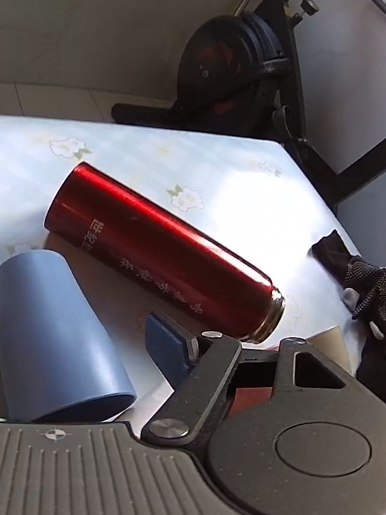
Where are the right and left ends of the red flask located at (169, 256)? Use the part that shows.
(277, 324) and (59, 190)
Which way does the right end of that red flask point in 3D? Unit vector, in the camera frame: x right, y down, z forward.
(0.84, 0.51, 0.18)
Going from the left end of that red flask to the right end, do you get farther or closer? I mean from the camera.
Farther
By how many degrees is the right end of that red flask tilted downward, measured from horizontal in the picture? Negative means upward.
32
